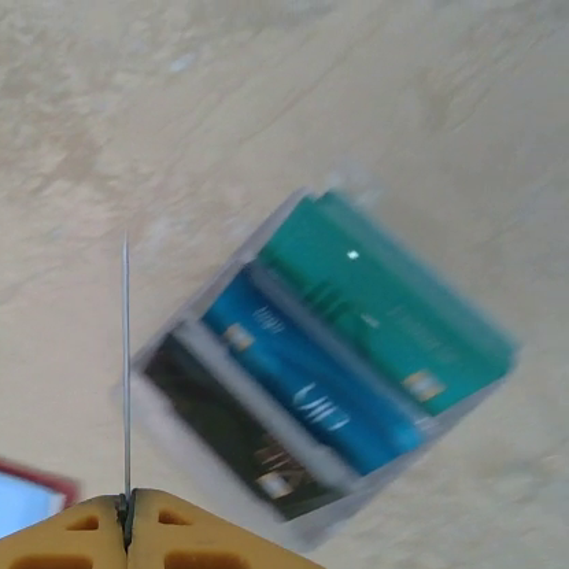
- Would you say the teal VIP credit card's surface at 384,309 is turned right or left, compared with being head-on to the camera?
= Left.
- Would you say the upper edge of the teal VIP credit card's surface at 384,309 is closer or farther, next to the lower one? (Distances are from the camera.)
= Closer.
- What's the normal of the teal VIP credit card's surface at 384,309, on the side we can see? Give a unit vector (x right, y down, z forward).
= [-0.38, 0.34, -0.86]
